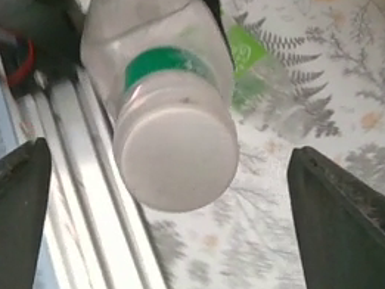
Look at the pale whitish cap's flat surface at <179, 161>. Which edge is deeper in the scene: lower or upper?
the lower edge
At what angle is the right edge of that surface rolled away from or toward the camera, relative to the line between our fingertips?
away from the camera by 6°
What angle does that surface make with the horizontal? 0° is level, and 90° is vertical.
44°
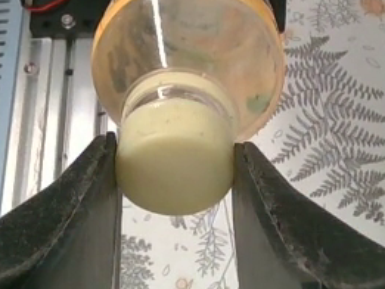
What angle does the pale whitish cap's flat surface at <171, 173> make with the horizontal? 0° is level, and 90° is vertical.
55°
